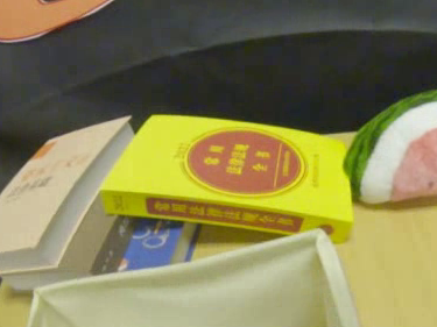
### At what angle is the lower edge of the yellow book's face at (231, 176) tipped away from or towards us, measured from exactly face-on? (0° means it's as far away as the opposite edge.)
49 deg towards.

